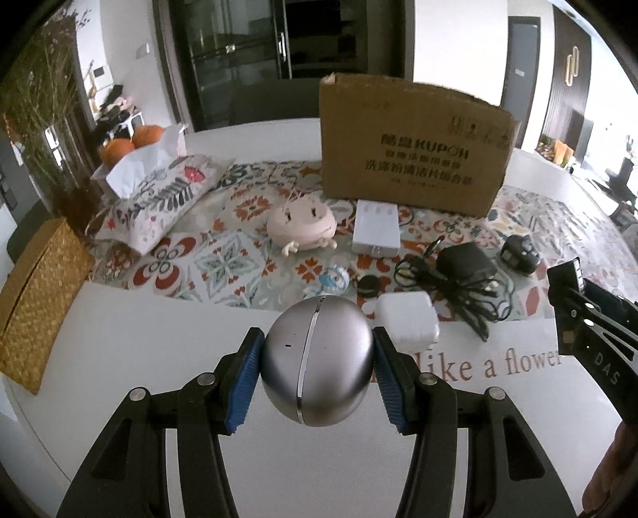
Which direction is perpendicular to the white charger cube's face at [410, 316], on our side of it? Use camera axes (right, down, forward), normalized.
(-0.06, -0.67, -0.74)
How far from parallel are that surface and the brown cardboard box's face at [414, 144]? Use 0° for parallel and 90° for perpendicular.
89°
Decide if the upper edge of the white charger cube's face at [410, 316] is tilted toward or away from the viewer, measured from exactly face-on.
away
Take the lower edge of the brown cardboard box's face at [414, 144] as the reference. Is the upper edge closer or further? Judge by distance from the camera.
closer
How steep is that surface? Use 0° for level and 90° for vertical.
90°
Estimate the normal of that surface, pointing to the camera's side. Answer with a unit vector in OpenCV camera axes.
(-0.20, 0.74, -0.64)
